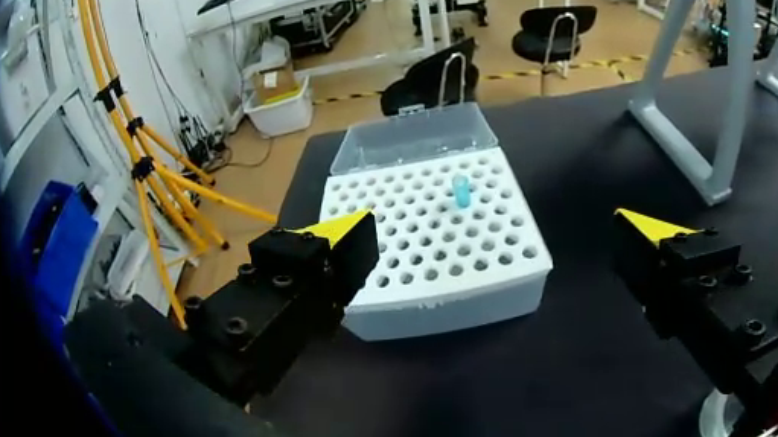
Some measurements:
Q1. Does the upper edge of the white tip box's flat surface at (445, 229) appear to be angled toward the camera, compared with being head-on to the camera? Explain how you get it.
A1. Normal (right, down, forward): [-0.24, -0.62, -0.75]
Result: No.

